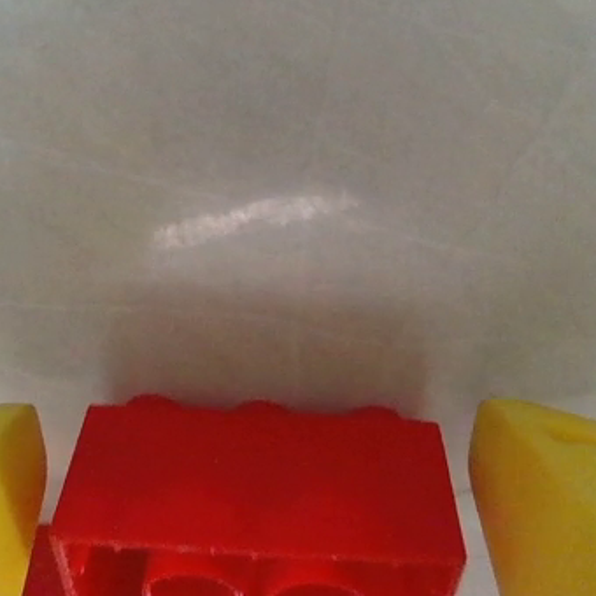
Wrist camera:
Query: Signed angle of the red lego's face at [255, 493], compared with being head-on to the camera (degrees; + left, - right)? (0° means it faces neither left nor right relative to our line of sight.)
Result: -1
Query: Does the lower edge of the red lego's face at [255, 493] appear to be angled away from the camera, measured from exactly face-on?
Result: nope
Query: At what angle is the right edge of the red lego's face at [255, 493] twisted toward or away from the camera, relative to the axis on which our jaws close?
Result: 1° away from the camera
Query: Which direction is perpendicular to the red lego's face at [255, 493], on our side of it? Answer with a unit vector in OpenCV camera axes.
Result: (0.05, -0.72, -0.69)
